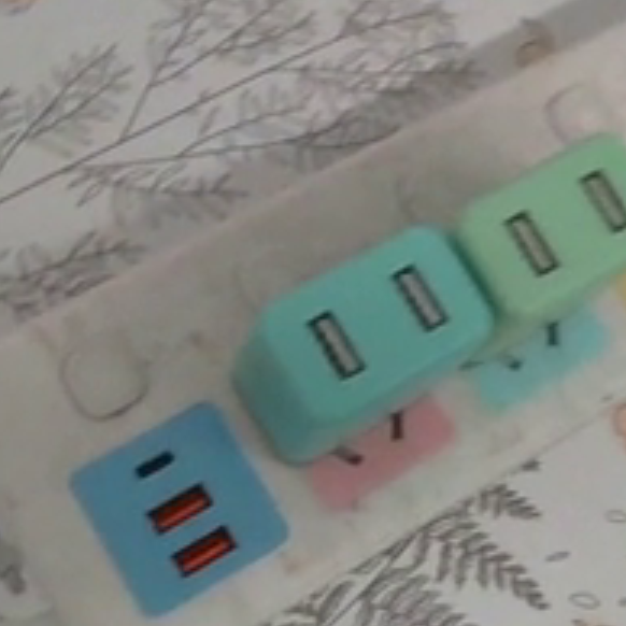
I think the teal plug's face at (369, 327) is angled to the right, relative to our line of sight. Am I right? yes
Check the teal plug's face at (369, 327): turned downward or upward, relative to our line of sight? up
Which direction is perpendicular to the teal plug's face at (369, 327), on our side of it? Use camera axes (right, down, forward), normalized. x=0.14, y=-0.29, z=-0.95
